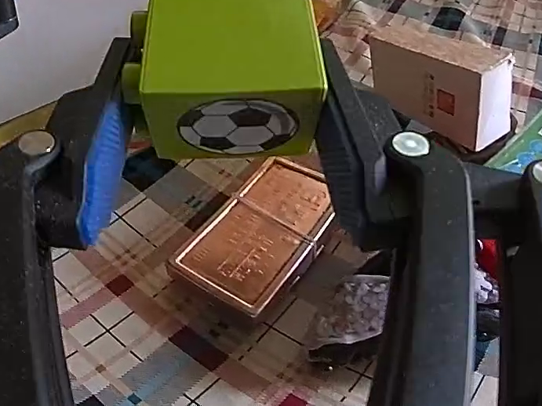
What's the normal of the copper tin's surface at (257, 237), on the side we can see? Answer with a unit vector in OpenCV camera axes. (-0.01, -0.60, -0.80)
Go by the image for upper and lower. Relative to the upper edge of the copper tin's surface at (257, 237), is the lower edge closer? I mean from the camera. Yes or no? yes
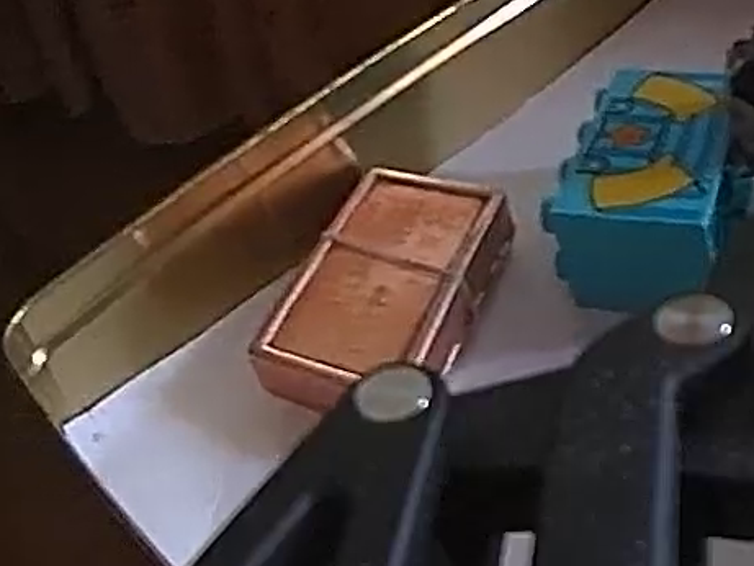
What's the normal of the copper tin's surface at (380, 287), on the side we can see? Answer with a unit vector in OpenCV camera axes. (-0.24, -0.71, -0.66)
